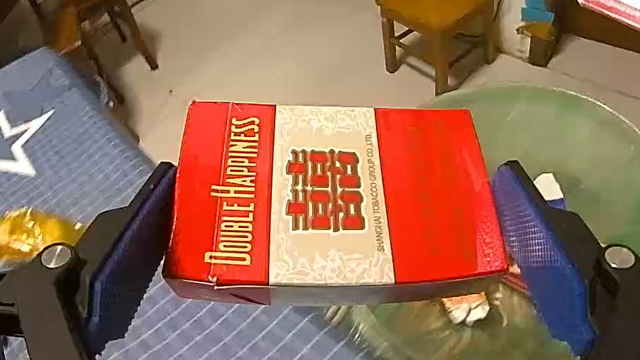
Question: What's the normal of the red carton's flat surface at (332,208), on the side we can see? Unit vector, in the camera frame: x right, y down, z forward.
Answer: [0.07, -0.47, -0.88]

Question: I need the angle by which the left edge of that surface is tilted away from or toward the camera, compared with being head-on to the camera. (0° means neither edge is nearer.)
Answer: 6° toward.

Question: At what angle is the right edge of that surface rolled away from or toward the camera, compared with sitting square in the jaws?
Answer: 5° away.

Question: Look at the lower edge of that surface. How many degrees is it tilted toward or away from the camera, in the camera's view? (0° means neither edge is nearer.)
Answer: 24° toward.

